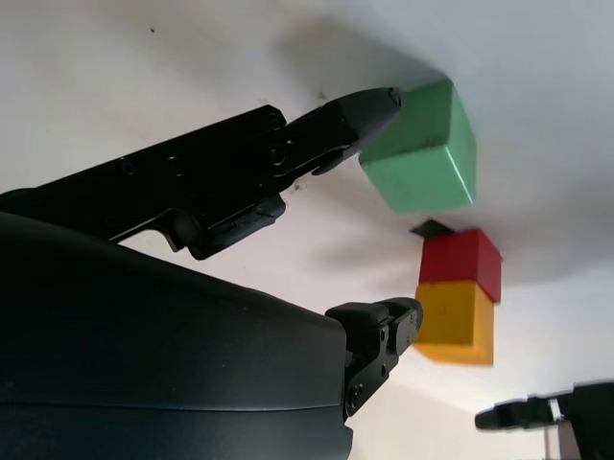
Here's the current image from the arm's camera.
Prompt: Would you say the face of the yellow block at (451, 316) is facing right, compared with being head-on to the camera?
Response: No

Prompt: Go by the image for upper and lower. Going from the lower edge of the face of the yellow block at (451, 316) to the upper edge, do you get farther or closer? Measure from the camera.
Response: Farther

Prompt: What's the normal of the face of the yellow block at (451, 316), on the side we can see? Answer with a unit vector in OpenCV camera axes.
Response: (-0.65, -0.51, -0.56)

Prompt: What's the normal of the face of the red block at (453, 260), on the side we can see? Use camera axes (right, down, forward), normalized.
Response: (-0.66, -0.57, -0.49)

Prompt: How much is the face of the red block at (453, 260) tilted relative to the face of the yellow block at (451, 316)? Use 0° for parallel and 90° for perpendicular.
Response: 6°

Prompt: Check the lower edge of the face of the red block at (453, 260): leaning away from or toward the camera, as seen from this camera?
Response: Toward

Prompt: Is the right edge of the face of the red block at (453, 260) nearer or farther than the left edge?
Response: Nearer

